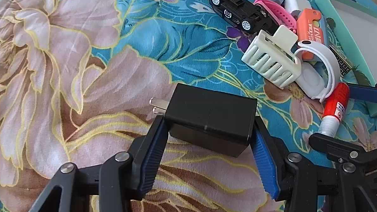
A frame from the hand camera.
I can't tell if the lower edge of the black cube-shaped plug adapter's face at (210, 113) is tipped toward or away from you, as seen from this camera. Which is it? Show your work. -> Normal (right, down, forward): [-0.02, -0.52, -0.85]
Result: Toward
